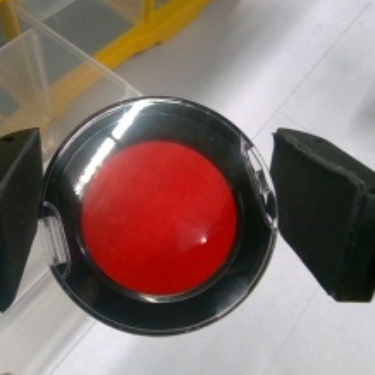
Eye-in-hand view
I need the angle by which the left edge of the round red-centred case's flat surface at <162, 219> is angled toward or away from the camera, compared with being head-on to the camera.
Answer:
5 degrees toward.
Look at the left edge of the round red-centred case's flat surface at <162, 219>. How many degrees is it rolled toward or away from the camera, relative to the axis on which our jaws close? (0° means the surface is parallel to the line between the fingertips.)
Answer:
1 degree toward.
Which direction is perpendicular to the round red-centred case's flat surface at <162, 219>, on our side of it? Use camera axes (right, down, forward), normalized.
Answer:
(0.15, -0.16, -0.97)
